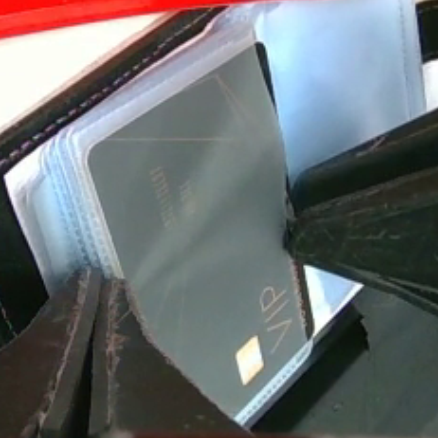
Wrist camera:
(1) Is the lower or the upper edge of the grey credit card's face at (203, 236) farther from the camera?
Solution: lower
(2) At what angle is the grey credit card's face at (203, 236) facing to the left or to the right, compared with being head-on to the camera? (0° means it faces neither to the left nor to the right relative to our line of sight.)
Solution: right by 51 degrees
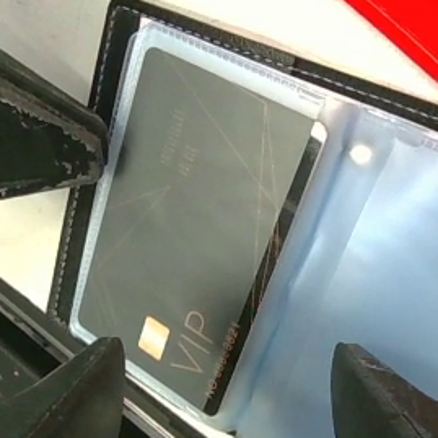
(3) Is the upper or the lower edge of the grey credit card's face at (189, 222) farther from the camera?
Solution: lower
